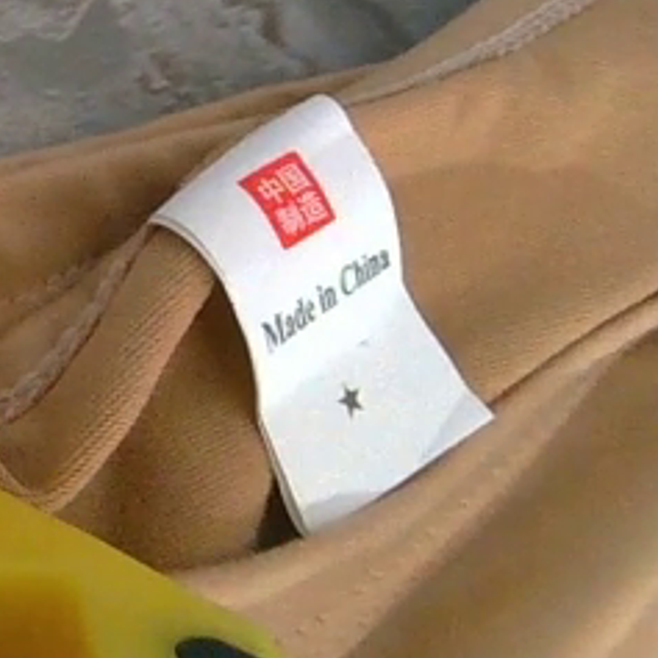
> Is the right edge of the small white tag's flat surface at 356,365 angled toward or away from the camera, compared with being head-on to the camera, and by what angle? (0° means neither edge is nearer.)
45 deg away from the camera
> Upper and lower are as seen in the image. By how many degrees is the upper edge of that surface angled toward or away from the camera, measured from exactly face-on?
5 deg toward the camera
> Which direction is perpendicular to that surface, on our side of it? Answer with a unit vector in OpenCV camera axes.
(0.69, 0.04, -0.72)
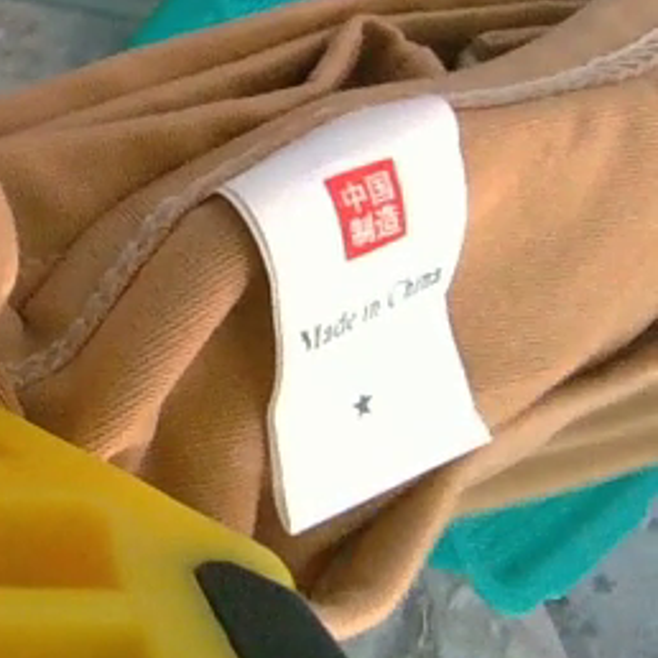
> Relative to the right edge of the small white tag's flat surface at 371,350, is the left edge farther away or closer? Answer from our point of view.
closer
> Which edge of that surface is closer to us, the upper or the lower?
the upper edge
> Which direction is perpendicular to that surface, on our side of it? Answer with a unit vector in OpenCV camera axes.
(0.70, 0.28, -0.66)
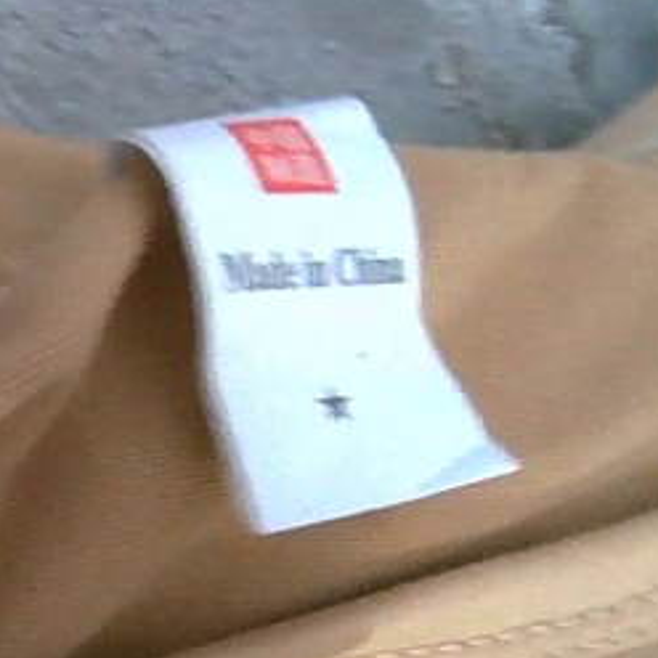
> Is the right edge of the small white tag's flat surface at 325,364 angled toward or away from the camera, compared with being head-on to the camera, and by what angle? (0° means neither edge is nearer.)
39 deg away from the camera
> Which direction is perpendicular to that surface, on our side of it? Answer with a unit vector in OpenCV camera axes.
(0.63, -0.16, -0.76)
